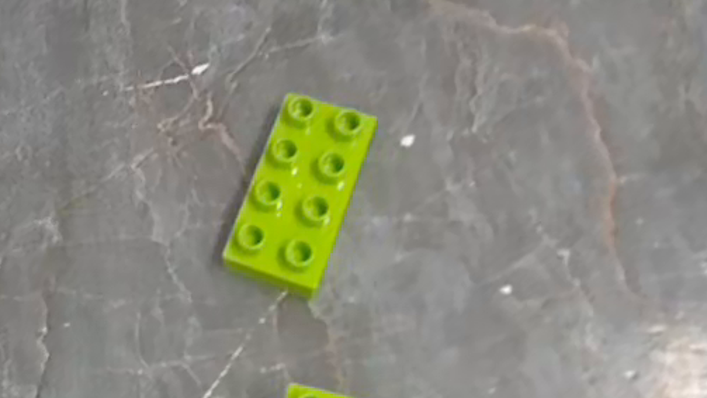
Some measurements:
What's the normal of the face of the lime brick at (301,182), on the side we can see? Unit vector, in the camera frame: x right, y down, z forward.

[0.07, -0.46, -0.88]

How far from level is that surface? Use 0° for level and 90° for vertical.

1°

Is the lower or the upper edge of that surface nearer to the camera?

Lower

